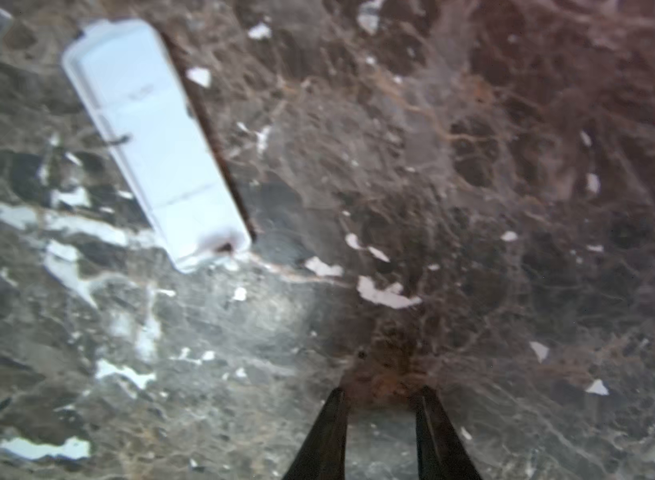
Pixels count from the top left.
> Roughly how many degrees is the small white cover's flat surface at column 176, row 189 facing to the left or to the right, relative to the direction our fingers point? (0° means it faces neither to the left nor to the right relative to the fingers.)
Right by 3 degrees.
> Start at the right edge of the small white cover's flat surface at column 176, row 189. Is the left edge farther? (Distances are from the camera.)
Yes.
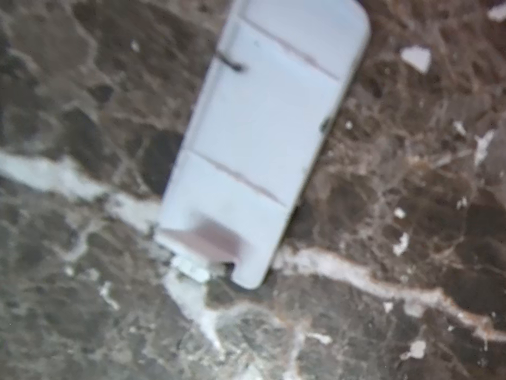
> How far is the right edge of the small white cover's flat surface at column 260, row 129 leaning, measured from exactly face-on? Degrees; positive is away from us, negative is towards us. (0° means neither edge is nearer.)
-25
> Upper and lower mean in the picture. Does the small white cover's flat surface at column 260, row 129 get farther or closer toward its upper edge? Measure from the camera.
Farther.
